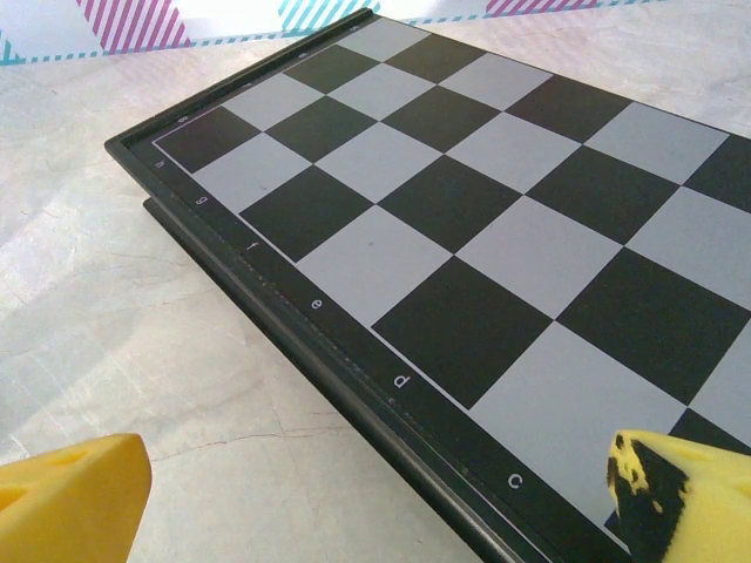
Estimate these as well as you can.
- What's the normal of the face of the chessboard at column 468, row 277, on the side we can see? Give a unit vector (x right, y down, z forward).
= [-0.11, -0.61, -0.78]
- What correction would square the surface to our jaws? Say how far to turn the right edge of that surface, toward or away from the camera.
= turn it away from the camera by 6°
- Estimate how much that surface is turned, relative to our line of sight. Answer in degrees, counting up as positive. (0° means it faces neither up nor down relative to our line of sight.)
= 38
